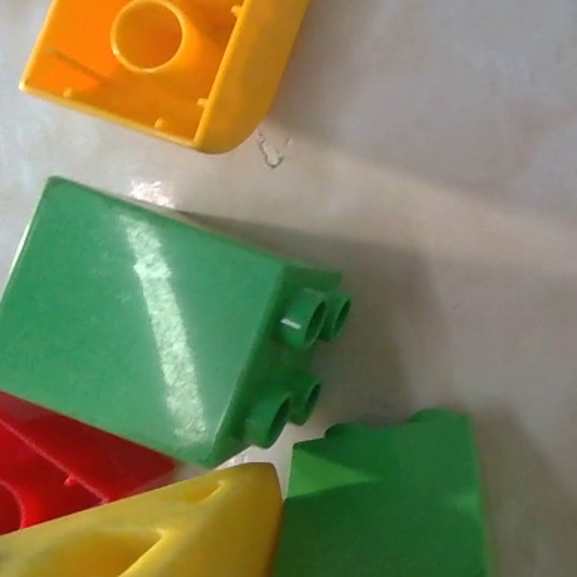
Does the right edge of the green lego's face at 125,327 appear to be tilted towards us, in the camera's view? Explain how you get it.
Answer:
Normal (right, down, forward): x=-0.33, y=-0.03, z=-0.94
Result: Yep.
